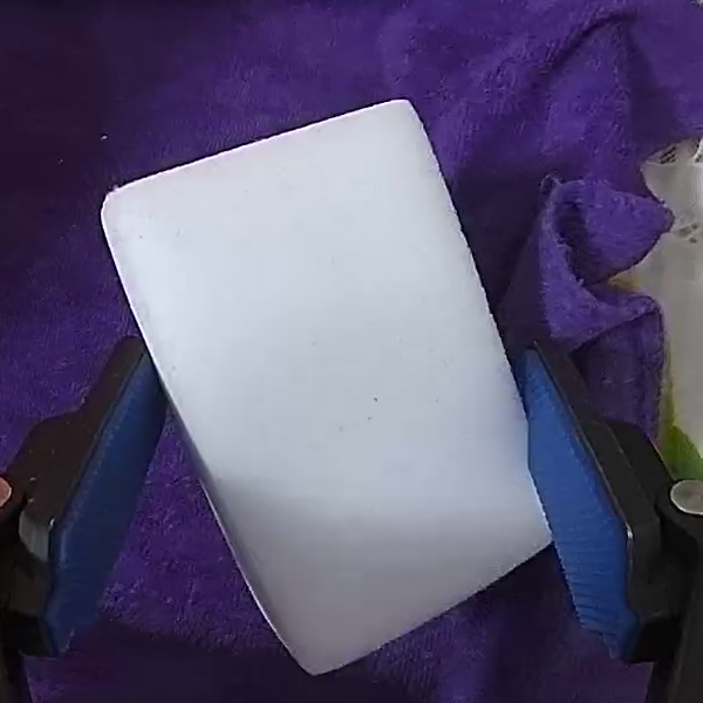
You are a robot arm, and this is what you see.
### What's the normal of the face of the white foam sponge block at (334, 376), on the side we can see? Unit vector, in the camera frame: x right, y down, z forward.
x=0.19, y=0.07, z=-0.98

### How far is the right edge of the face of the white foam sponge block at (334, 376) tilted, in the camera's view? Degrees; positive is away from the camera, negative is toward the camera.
10

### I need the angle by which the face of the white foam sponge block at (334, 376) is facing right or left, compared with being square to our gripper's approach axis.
right by 11 degrees

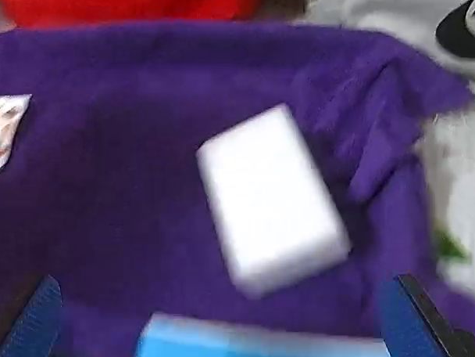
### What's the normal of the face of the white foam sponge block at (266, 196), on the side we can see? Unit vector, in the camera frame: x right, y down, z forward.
x=-0.39, y=-0.49, z=-0.78

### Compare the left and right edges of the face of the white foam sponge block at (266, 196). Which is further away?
the left edge

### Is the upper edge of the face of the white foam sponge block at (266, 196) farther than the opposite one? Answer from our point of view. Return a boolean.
true

